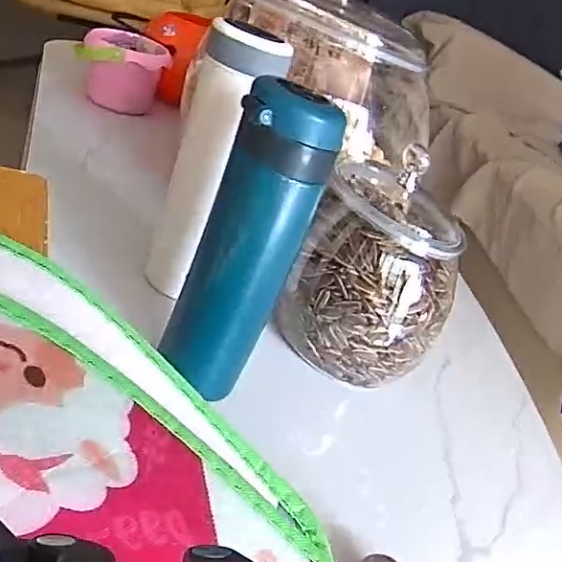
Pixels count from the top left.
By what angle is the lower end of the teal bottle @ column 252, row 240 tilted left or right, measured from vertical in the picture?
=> 21 deg left
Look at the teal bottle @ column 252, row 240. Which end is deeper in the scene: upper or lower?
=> Lower
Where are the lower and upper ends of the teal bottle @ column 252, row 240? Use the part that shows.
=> column 188, row 389 and column 305, row 88
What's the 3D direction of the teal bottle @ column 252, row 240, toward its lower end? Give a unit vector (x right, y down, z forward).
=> [-0.40, 0.80, 0.44]
